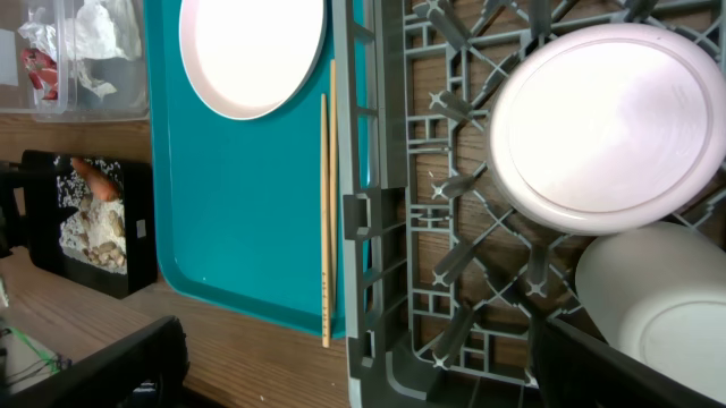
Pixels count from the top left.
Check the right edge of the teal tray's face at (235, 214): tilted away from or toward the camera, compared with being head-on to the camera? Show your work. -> Normal (right, down, forward): (-0.46, 0.11, -0.88)
Result: Toward the camera.
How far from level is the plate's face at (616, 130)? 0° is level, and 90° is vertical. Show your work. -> Normal (right, down, forward): (-0.46, 0.15, -0.87)
Up: (-0.46, 0.13, -0.88)
Result: 1 degree.
